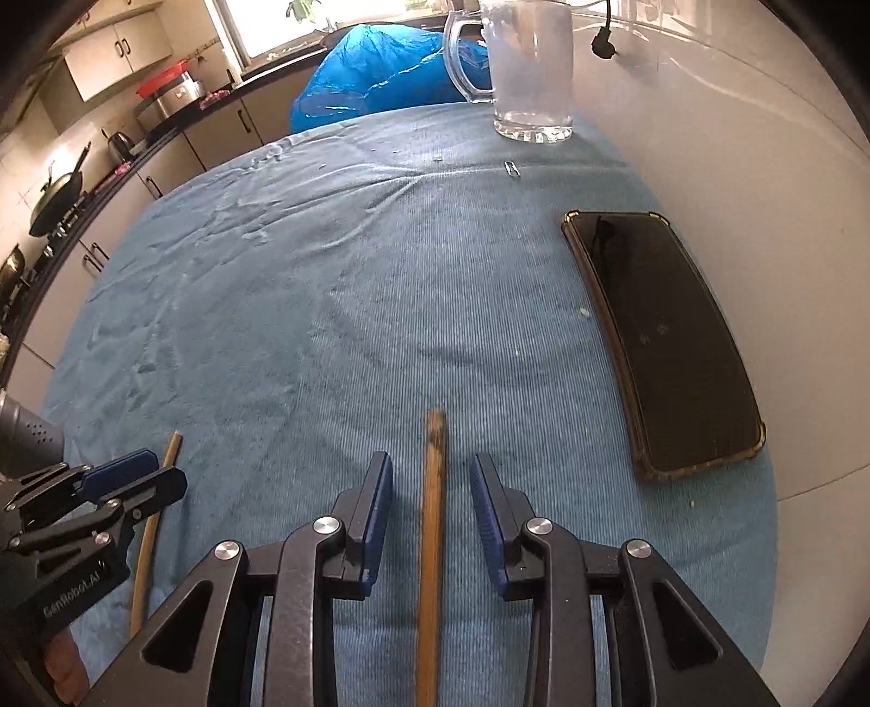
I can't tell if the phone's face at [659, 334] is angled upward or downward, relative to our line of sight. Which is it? upward
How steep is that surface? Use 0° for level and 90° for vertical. 5°
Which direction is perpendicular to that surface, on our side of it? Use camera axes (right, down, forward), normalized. [-0.21, -0.49, -0.85]
